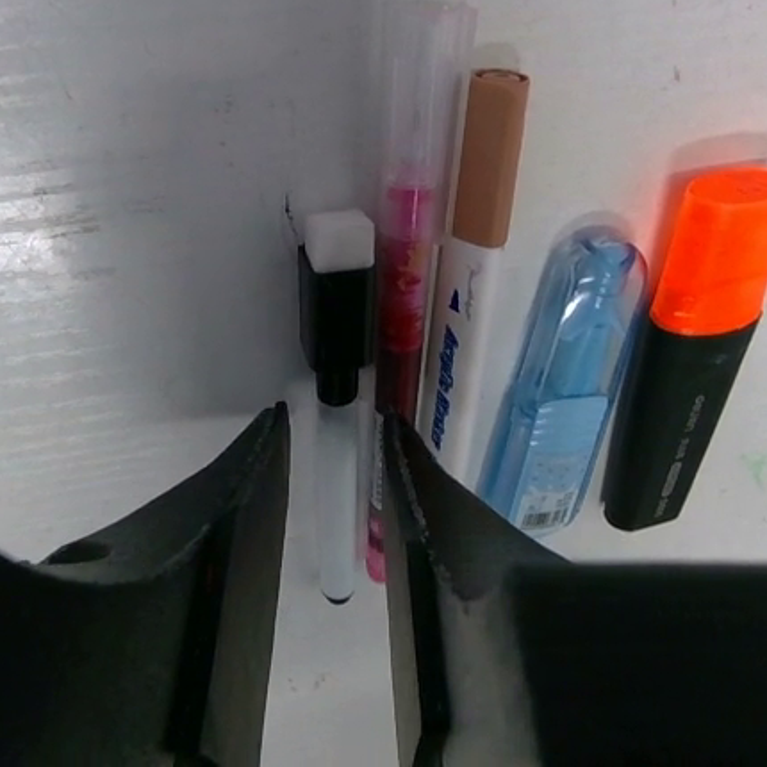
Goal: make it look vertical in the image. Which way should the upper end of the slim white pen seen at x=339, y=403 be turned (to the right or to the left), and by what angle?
Turn it right by 1 deg.
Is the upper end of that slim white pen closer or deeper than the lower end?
Closer.
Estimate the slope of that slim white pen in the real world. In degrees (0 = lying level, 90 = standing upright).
3 deg.
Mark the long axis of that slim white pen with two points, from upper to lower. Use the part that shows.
x=337, y=211 and x=341, y=603
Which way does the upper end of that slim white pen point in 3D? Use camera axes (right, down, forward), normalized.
x=0.03, y=-0.76, z=-0.65
